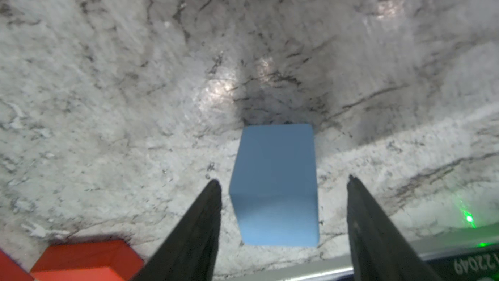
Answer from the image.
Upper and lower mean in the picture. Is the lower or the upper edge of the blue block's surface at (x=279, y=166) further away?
Upper
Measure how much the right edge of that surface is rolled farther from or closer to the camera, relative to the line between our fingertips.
Closer by 4 degrees
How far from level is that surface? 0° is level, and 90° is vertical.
86 degrees
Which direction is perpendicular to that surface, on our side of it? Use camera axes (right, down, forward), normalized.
[-0.15, -0.64, -0.75]
